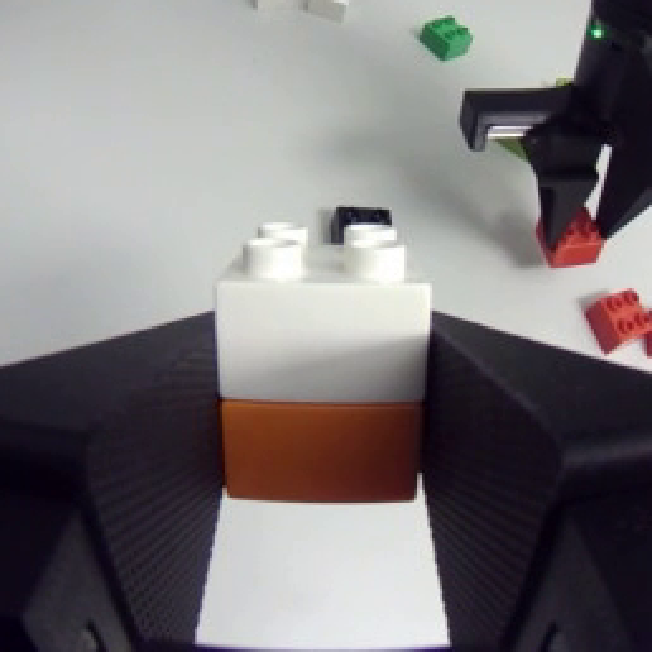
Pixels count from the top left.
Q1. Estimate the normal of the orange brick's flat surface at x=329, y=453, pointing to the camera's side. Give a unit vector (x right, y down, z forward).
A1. [-0.01, 0.35, -0.94]

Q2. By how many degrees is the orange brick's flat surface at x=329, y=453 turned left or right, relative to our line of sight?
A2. 0°

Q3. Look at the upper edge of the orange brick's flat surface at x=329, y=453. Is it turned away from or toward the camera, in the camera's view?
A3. Toward

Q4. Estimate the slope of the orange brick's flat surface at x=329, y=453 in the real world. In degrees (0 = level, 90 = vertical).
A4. 47°

